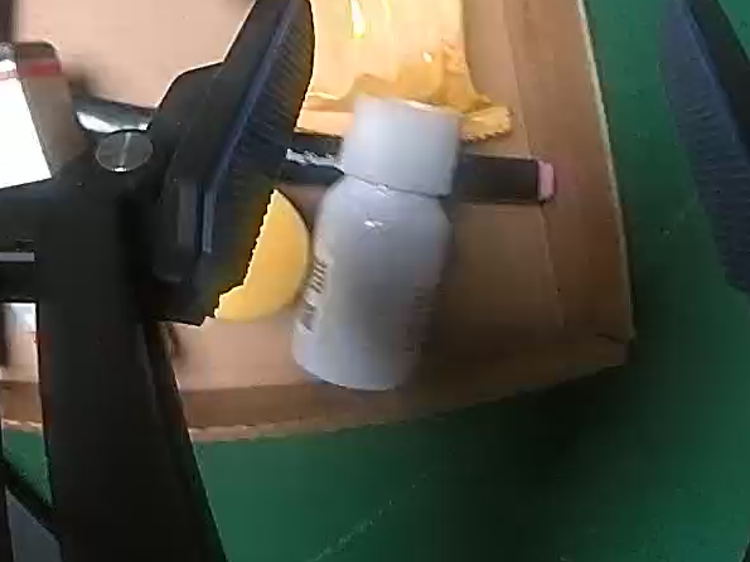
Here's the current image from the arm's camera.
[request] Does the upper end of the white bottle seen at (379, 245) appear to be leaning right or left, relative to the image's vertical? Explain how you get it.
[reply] Ends: upper (408, 101); lower (350, 388)
Result: Right
